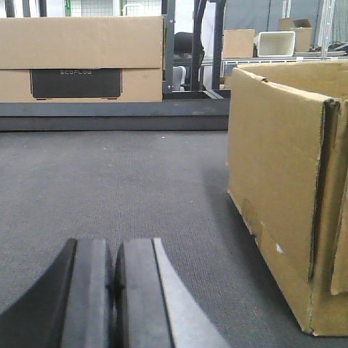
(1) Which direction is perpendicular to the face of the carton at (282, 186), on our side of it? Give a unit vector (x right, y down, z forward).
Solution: [-1.00, 0.05, -0.05]
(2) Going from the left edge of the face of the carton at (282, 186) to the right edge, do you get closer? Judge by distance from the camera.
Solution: Yes.
